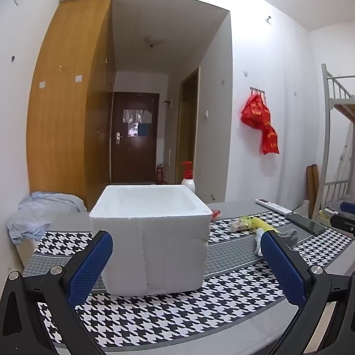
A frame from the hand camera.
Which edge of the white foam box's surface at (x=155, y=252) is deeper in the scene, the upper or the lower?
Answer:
lower
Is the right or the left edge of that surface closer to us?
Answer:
left
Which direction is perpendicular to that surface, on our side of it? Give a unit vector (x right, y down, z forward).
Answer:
x=0.22, y=0.21, z=-0.95
